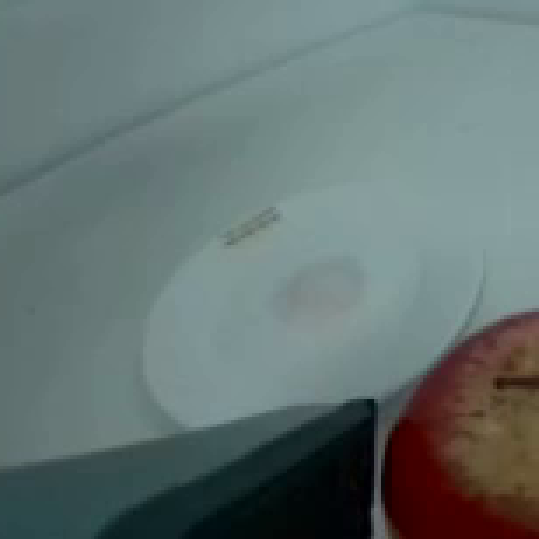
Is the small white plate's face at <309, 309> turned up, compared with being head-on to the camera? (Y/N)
Y

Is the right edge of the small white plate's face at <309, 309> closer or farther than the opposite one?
closer

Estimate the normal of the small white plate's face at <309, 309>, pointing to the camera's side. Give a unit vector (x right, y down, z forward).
x=-0.34, y=-0.71, z=-0.61

